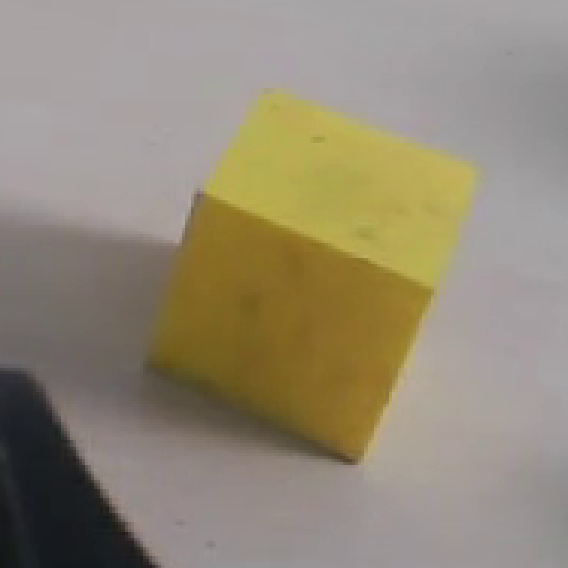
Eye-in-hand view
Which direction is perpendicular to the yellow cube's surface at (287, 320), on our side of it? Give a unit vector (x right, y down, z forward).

[-0.28, 0.57, -0.77]

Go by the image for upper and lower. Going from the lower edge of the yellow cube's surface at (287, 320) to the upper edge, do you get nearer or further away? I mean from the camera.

nearer

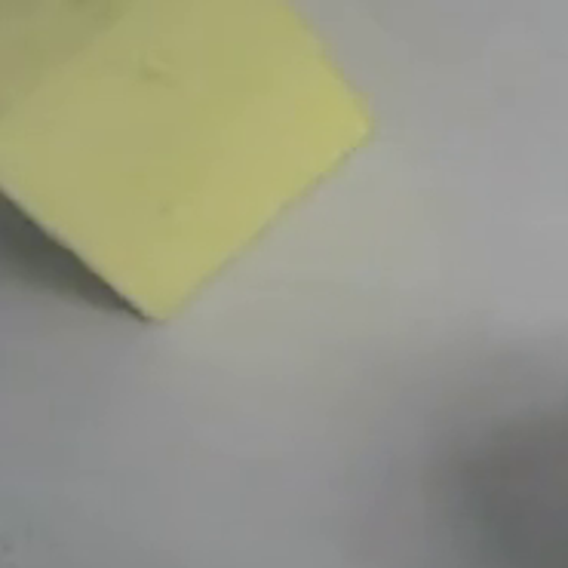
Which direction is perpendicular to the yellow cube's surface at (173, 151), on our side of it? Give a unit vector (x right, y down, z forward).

[0.57, 0.55, -0.60]

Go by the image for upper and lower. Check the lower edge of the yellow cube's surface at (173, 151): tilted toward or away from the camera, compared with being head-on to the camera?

away from the camera

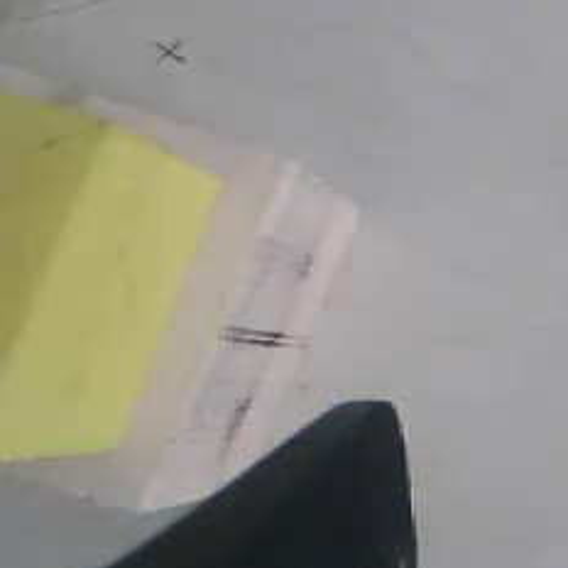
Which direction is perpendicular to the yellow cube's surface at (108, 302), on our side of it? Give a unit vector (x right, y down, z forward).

[0.89, 0.33, -0.31]

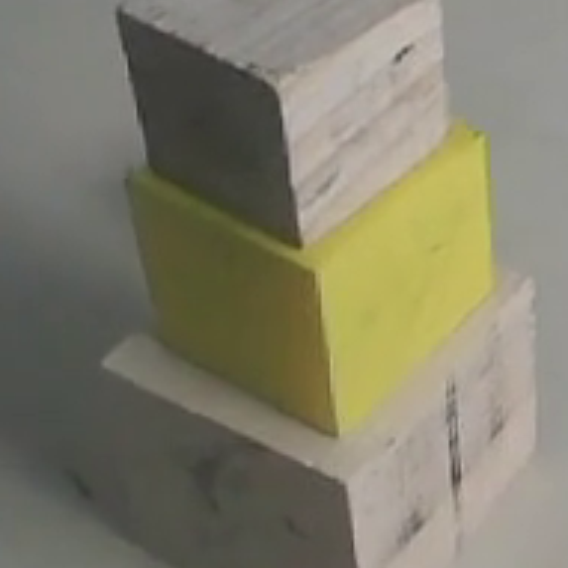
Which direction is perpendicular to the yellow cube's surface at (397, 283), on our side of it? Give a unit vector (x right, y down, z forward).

[0.72, 0.42, -0.56]

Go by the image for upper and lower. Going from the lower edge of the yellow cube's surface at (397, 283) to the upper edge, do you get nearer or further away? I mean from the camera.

nearer

